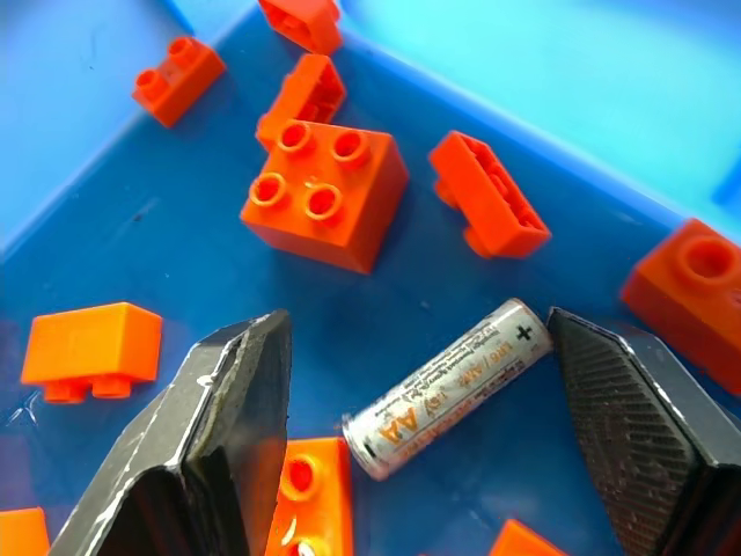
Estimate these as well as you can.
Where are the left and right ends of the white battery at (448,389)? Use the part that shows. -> (358,462) and (537,317)
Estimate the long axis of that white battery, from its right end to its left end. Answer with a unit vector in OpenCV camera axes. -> [-0.78, 0.63, -0.01]
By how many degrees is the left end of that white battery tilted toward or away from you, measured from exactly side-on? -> 1 degree away
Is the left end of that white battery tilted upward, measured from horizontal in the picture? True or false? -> false
